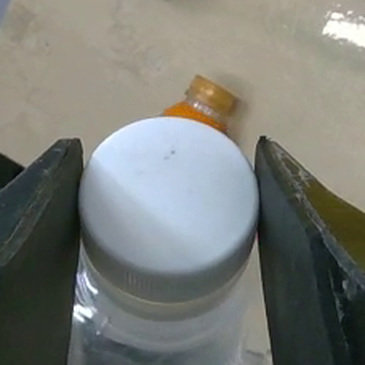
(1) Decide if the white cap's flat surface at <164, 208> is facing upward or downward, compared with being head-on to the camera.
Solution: upward
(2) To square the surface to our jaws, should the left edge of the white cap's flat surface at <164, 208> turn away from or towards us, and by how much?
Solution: turn it away from us by 4°
